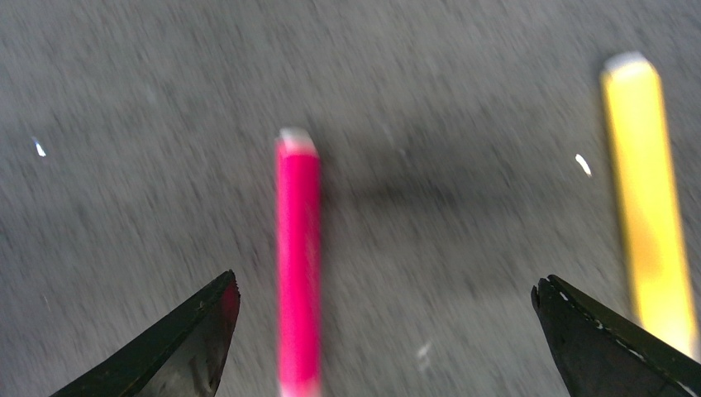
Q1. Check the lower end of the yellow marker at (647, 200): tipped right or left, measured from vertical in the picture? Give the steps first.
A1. Ends: lower (670, 355); upper (626, 53)
Result: Right.

